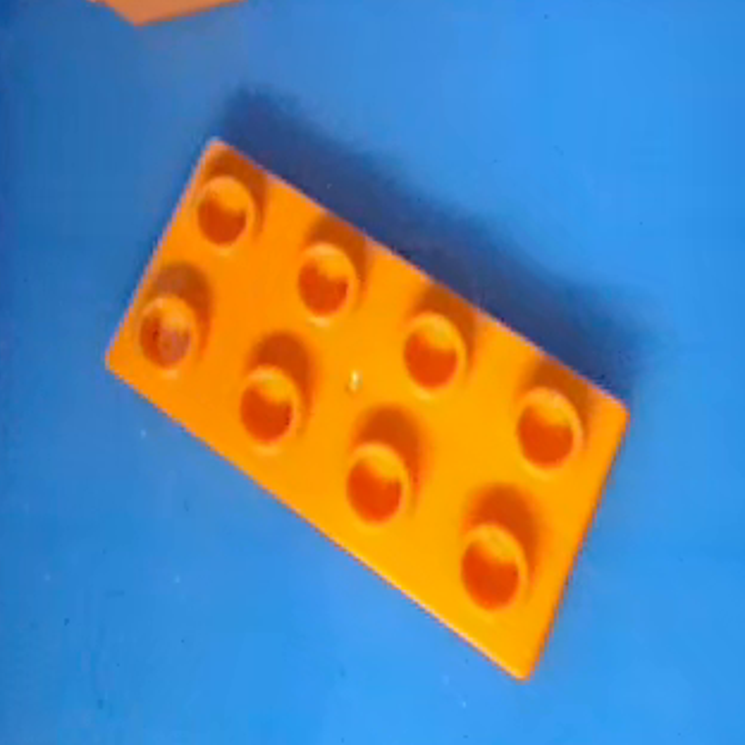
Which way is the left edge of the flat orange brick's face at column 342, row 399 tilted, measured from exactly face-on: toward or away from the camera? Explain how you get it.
Normal (right, down, forward): x=-0.15, y=-0.01, z=-0.99
Result: away from the camera
